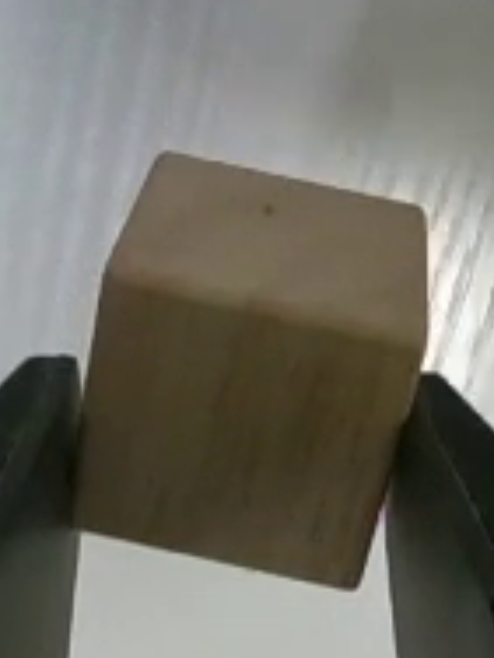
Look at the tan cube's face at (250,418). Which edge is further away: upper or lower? the lower edge
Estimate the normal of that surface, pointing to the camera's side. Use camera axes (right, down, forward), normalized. [-0.14, 0.47, -0.87]
